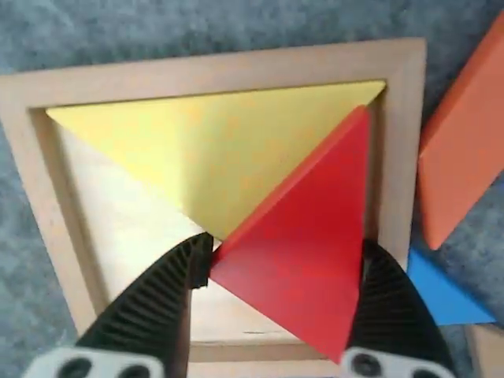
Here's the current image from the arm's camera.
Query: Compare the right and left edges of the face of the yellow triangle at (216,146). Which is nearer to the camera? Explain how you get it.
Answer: Normal (right, down, forward): x=-0.10, y=0.37, z=-0.93
Result: Right
